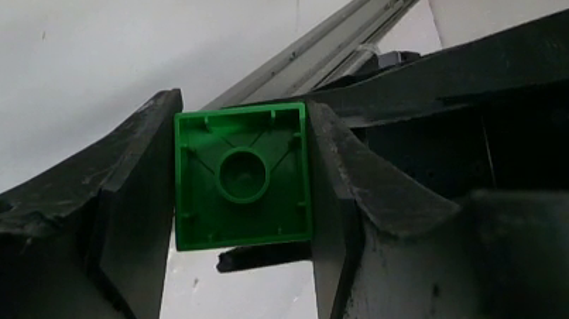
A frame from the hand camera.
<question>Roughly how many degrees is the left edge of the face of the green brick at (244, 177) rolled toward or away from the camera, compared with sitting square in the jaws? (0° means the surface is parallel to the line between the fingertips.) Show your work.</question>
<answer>Normal (right, down, forward): [0.06, -0.07, -1.00]
Line between the fingertips: [1.00, 0.00, 0.03]
Result: toward the camera by 2°</answer>
